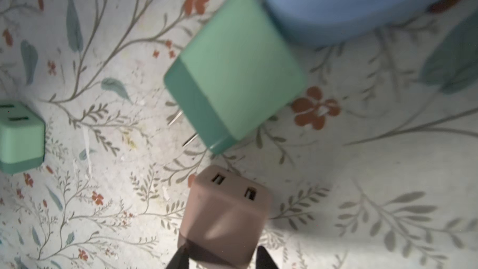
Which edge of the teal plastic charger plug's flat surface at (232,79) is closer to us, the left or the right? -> the right edge
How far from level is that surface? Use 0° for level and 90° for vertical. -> 3 deg
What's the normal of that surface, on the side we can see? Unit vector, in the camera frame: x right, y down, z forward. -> [-0.20, 0.18, -0.96]
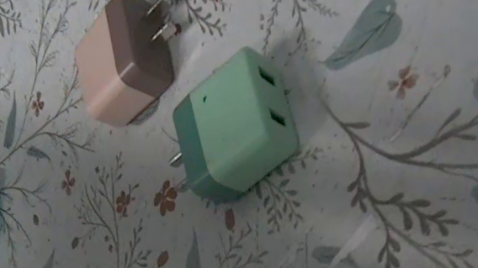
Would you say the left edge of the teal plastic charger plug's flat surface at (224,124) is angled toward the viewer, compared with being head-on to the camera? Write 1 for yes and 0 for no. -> 0
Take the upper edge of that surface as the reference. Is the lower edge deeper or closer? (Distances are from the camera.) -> closer
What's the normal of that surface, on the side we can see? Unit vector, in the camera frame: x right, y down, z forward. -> [-0.61, -0.28, -0.74]
